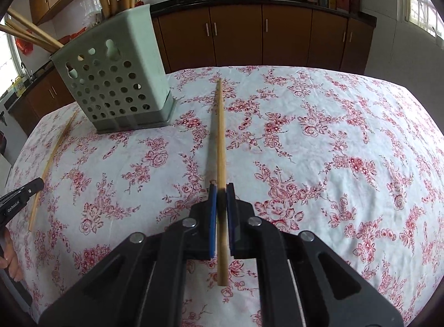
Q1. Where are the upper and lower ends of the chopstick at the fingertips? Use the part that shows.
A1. (220, 78) and (222, 285)

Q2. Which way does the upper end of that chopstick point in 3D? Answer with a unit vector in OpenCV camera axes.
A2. [-0.01, -0.81, 0.59]

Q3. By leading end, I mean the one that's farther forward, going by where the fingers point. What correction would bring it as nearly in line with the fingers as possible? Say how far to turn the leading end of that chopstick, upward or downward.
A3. turn it 34° downward

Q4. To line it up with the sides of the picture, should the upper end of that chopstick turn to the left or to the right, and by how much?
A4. turn it 1° to the right

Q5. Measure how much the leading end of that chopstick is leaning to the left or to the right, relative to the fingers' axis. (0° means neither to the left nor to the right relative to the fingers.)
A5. 1° to the left

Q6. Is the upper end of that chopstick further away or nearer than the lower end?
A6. further away

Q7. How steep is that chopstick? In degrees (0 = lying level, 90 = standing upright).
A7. 1°

